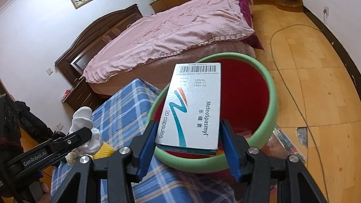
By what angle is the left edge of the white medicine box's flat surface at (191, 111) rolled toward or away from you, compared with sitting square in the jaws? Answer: Away by 11 degrees.
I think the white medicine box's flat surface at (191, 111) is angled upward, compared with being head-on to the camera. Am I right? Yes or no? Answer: Yes.
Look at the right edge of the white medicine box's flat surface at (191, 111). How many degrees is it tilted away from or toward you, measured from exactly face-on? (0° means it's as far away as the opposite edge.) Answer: Toward by 11 degrees.
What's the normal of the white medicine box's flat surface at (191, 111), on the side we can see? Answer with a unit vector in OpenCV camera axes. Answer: x=-0.23, y=-0.54, z=-0.81
